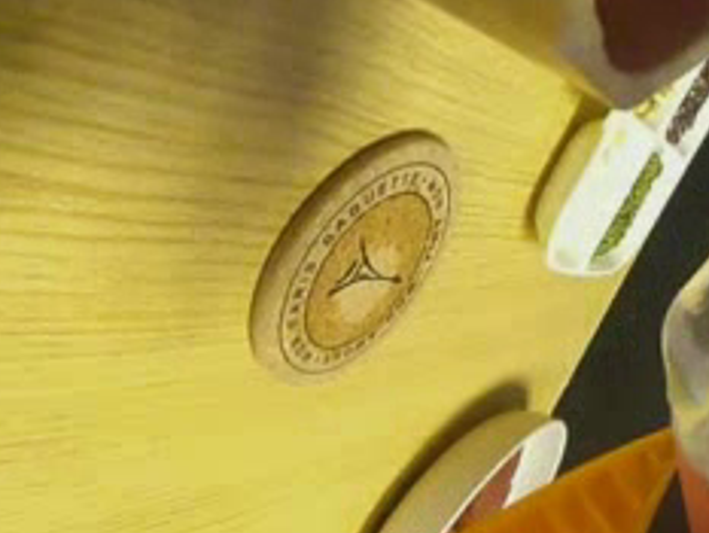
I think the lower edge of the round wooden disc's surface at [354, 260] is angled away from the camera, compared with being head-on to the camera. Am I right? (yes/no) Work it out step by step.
Normal (right, down, forward): (0.76, 0.43, -0.49)
Result: Yes
